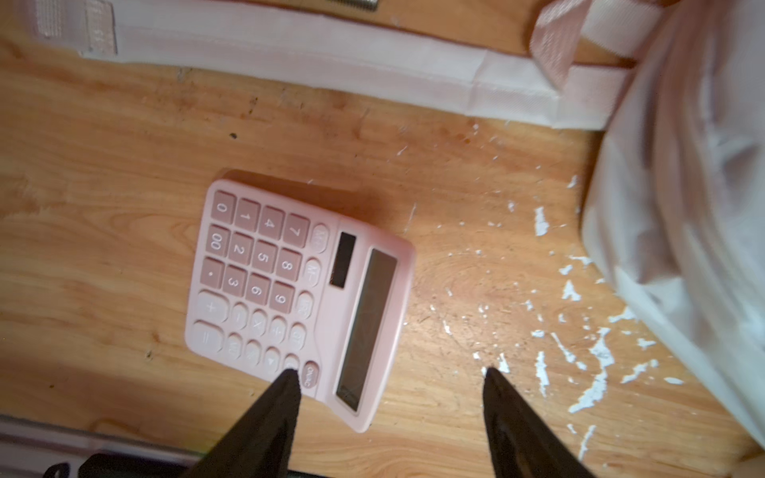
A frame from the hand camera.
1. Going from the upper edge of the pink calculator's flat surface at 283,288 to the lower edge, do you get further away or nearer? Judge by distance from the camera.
Further away
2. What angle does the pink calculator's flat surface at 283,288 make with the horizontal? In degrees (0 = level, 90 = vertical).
8°
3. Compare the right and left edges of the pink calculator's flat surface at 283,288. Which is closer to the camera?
Right
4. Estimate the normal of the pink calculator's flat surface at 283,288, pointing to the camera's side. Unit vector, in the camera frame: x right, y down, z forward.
(-0.14, 0.13, -0.98)
